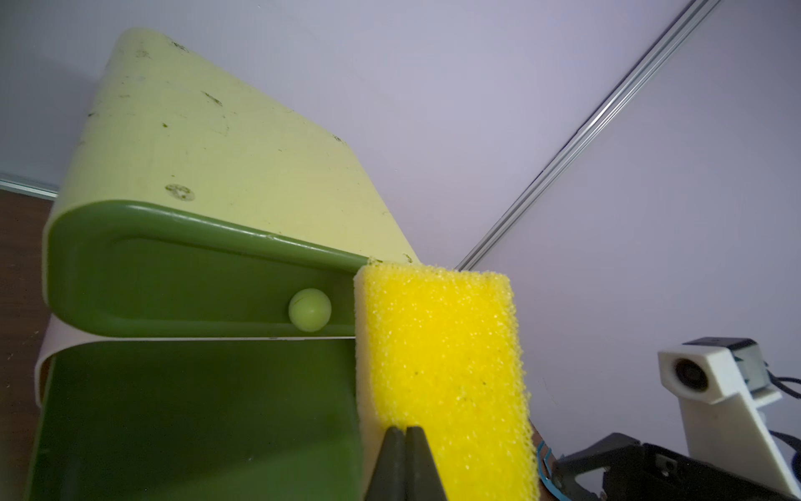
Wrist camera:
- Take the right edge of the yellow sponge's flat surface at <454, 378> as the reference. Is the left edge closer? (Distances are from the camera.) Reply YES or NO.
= YES
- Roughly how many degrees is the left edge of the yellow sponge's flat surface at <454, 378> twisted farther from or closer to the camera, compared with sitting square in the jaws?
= 25° closer
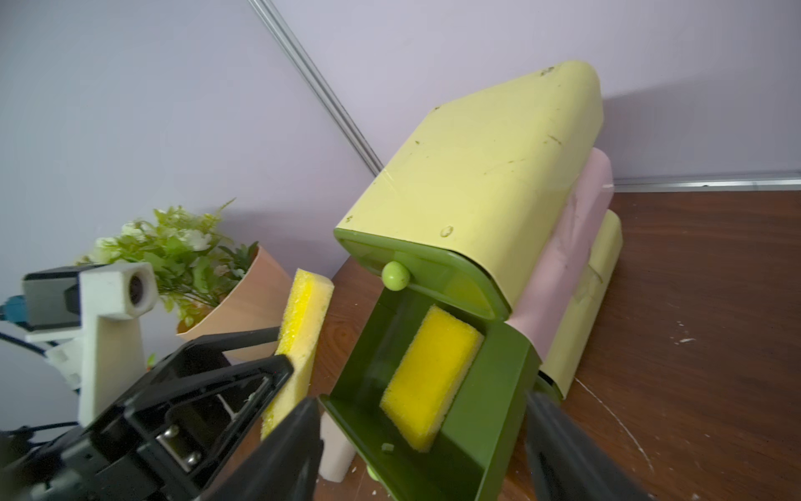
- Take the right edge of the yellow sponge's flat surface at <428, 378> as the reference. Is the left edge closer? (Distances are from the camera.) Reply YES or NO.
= NO
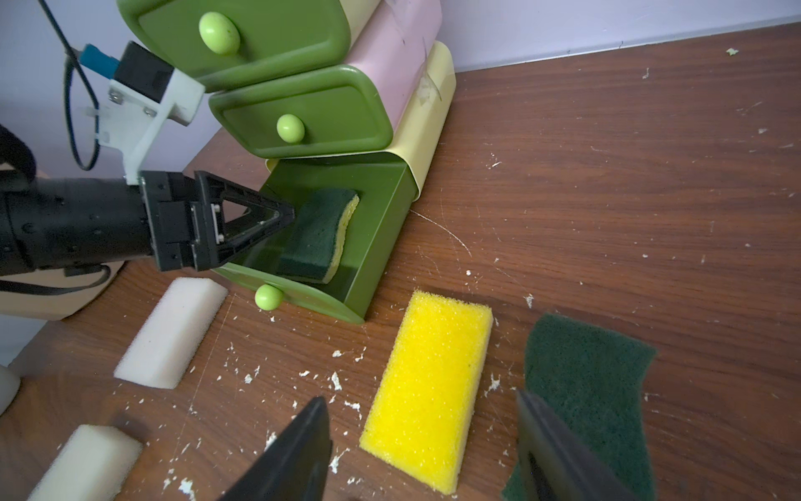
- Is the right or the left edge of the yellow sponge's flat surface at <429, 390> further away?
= left
